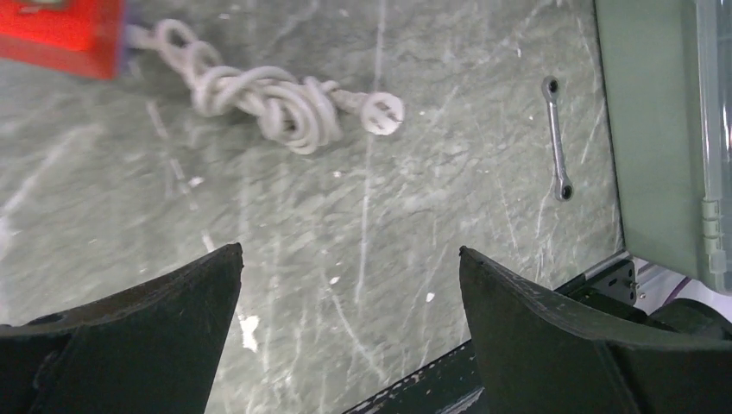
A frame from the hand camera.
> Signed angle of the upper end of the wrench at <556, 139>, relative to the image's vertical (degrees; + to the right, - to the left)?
-7
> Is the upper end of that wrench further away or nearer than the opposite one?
Nearer
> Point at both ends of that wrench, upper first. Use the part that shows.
<548, 76> and <564, 200>
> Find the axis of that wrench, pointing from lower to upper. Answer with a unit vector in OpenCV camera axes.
x=-0.27, y=-0.92, z=-0.28
